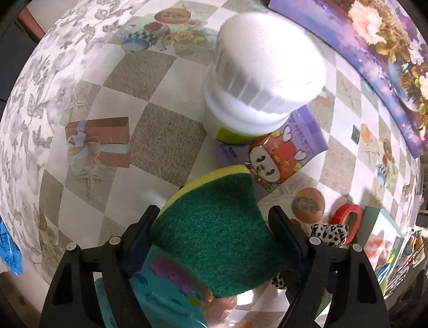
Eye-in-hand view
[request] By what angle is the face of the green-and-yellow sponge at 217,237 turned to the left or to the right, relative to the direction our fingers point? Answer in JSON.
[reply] {"direction": "right", "degrees": 3}
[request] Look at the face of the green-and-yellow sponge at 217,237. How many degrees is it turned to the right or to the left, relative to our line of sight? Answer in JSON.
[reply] {"direction": "right", "degrees": 6}
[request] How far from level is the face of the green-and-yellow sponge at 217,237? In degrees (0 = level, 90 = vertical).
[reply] 6°.
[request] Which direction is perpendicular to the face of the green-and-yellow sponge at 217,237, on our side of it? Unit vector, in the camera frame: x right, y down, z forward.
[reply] (0.07, 0.07, -1.00)
